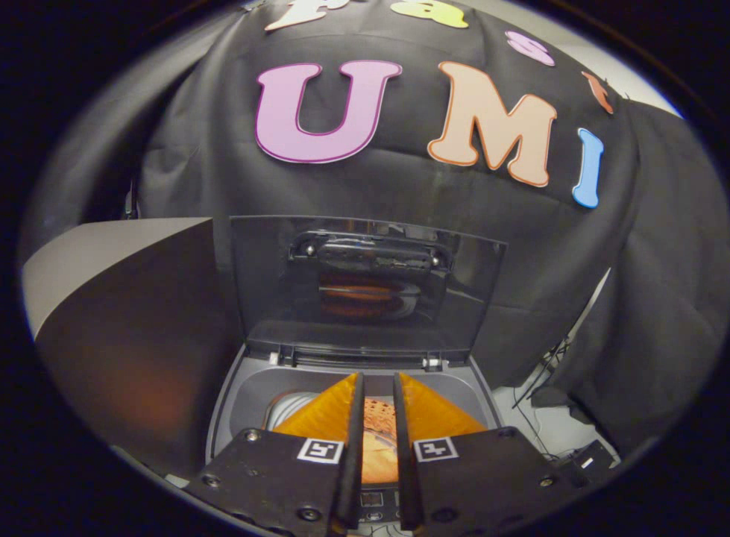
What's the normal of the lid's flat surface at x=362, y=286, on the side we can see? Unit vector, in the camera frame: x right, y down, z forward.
(0.04, 0.37, -0.93)

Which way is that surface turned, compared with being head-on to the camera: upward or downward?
Down.

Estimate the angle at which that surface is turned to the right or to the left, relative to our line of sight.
2° right.

